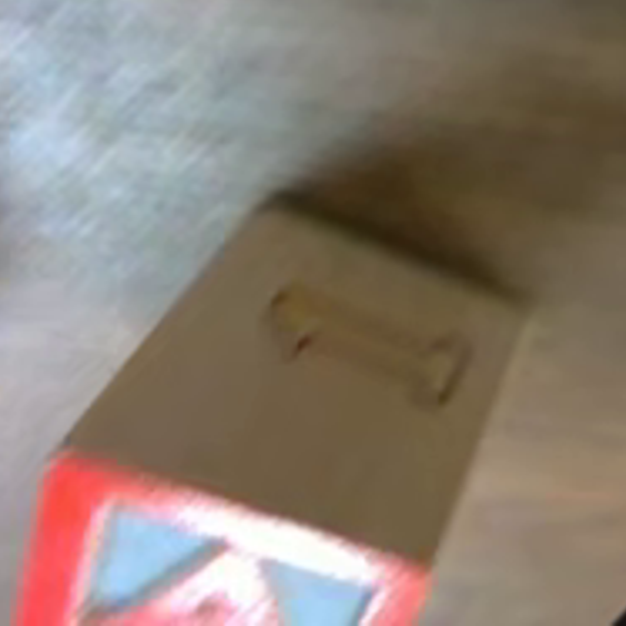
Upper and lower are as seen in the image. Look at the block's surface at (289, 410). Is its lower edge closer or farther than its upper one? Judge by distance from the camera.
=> Closer.
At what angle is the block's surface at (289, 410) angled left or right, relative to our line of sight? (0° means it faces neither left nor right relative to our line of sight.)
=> 4 deg right.
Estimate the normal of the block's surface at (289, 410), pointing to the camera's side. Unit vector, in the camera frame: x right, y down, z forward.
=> x=0.07, y=-0.49, z=-0.87
